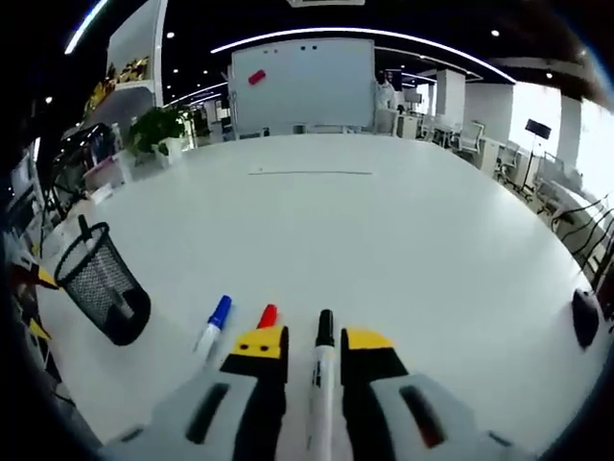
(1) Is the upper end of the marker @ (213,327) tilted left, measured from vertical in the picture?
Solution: Nope
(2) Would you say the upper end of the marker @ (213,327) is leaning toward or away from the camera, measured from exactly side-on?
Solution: Away from the camera
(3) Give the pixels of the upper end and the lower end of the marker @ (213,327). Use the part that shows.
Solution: (229,297) and (198,357)
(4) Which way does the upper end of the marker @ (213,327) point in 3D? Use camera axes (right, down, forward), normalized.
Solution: [0.22, -0.56, 0.80]
